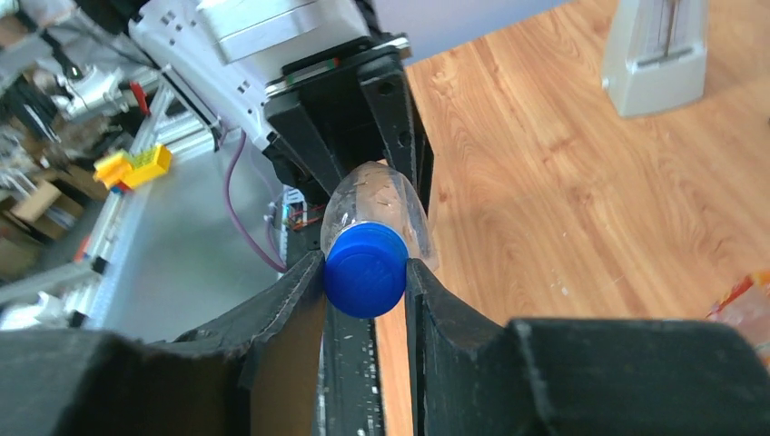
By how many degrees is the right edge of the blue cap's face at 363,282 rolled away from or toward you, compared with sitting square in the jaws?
Toward me by 2°
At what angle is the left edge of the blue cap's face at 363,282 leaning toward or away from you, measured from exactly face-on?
Away from me by 6°
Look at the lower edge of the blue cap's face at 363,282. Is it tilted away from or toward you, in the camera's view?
Away from me
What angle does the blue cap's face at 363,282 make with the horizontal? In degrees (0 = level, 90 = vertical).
49°
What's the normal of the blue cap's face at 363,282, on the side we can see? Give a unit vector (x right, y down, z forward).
(-0.05, 0.18, -0.98)
